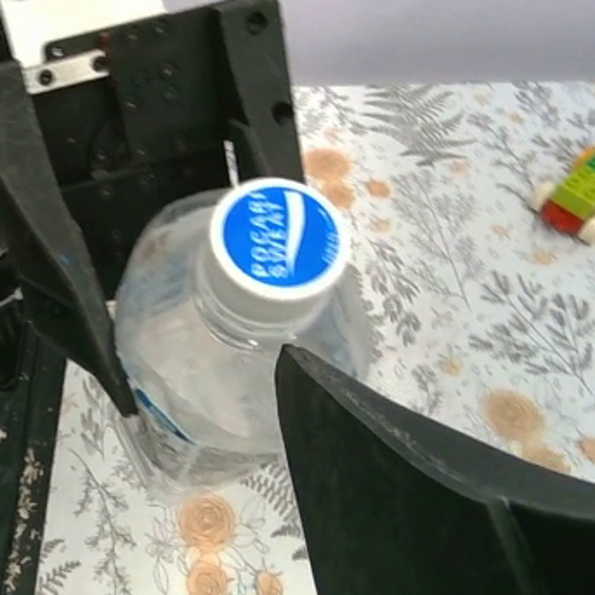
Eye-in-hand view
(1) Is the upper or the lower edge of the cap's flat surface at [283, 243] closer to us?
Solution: Lower
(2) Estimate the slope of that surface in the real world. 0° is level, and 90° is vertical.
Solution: 13 degrees
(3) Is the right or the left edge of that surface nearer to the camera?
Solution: Left
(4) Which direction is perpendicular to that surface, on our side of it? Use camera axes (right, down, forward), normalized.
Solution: [0.21, -0.38, -0.90]
